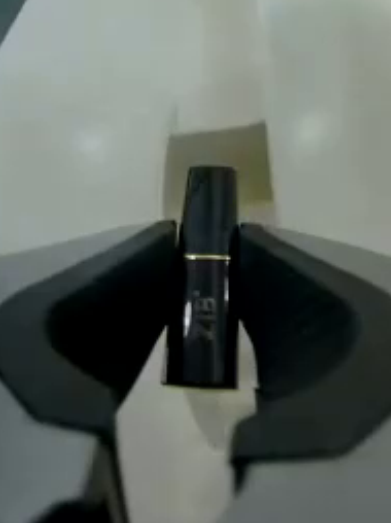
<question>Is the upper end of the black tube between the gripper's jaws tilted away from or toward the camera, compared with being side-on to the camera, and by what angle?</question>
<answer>11° away from the camera.</answer>
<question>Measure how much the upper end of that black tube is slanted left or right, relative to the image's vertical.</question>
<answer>5° right.</answer>
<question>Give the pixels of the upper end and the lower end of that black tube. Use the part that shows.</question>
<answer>(214, 166) and (195, 387)</answer>
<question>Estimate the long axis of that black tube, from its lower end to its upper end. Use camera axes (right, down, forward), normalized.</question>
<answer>(0.10, -0.97, 0.21)</answer>
